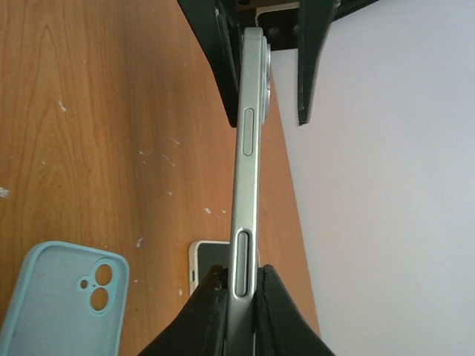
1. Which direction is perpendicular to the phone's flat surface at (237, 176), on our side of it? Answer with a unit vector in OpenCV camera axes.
x=-0.04, y=-0.38, z=-0.92
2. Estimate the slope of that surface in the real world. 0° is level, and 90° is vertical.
62 degrees
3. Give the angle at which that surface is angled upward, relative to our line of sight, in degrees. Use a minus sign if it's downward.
23
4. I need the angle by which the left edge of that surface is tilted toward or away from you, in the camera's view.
away by 3 degrees
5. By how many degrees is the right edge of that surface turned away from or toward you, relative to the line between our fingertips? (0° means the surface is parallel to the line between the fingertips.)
toward by 1 degree
